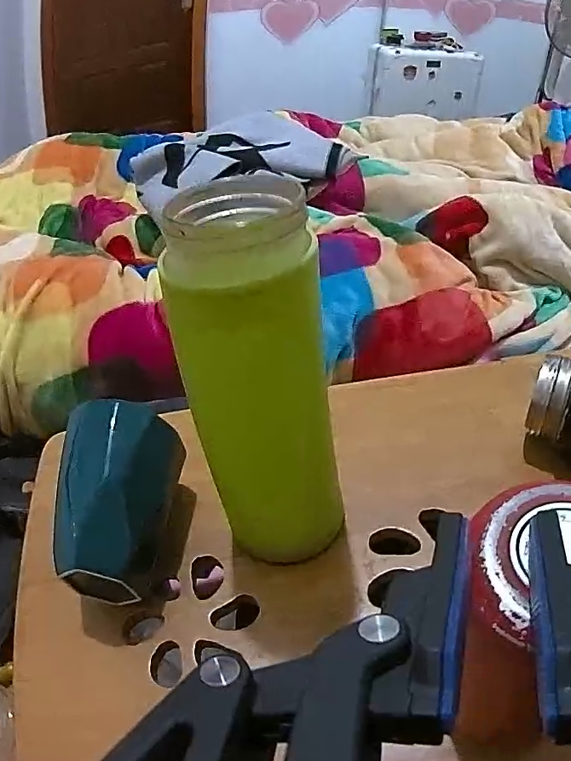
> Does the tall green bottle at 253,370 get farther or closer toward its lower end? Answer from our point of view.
Farther.
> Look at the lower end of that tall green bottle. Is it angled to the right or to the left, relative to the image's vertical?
Right.
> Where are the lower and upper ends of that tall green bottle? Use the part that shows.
293,562 and 237,176
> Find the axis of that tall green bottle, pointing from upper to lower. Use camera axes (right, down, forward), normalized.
[0.09, 0.80, 0.60]
